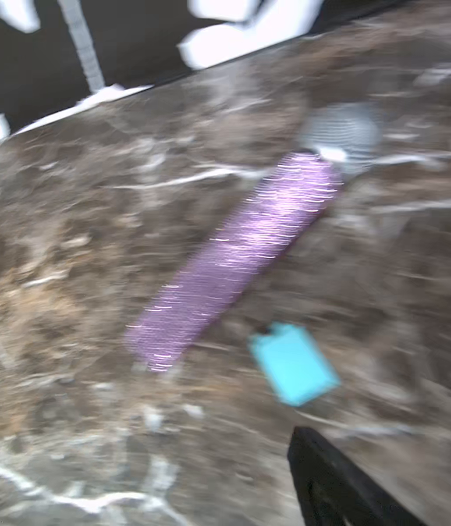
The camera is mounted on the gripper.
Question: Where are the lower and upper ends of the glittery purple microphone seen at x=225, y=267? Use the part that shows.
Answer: x=137, y=357 and x=329, y=162

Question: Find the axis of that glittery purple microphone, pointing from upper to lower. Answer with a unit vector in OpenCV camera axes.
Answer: x=-0.69, y=0.68, z=-0.24

